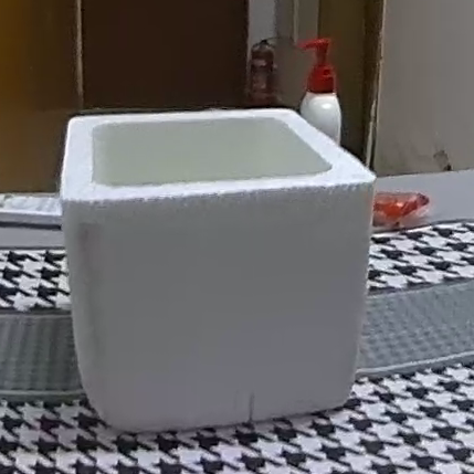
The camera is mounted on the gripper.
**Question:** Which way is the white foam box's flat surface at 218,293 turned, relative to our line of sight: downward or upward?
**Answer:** down

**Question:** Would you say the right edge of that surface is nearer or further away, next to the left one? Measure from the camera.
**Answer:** further away

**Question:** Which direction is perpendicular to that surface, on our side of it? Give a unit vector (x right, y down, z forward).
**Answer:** (0.22, 0.40, -0.89)

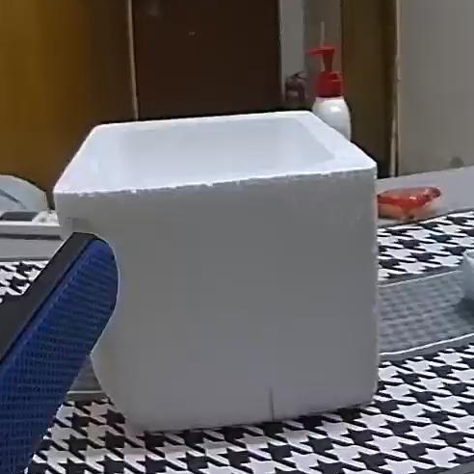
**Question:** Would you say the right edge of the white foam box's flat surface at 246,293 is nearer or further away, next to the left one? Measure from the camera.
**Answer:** further away

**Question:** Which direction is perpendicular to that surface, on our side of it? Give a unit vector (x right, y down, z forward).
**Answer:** (0.15, 0.35, -0.92)

